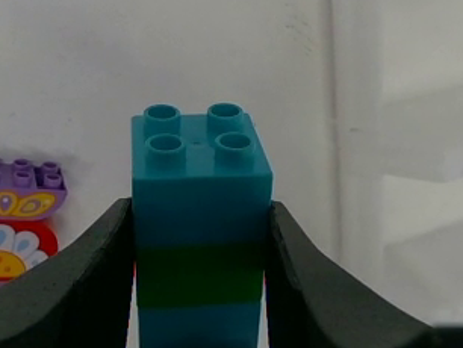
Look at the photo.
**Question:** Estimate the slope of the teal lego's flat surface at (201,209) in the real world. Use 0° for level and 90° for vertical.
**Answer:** 14 deg

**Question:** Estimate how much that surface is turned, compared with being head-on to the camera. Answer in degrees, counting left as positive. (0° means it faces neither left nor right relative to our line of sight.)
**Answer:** -6

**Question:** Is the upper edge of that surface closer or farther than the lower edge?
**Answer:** Closer

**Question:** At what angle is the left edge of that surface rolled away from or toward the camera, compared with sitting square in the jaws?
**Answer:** 7 deg toward the camera

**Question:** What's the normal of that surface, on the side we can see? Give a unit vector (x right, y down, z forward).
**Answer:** x=0.13, y=0.48, z=-0.87

